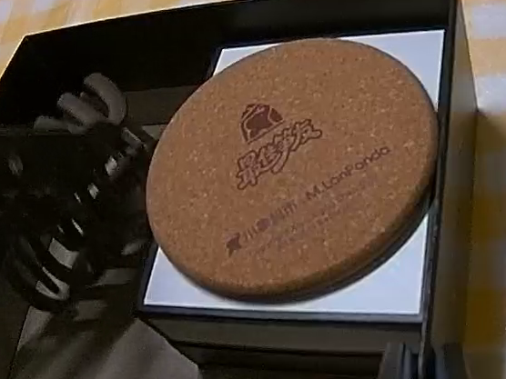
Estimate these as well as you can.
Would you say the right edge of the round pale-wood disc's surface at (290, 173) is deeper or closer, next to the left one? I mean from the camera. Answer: closer
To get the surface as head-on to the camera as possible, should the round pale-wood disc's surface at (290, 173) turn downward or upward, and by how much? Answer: turn it down by 35°
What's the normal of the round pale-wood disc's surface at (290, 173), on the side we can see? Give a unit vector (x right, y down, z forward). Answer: [-0.37, -0.52, -0.77]
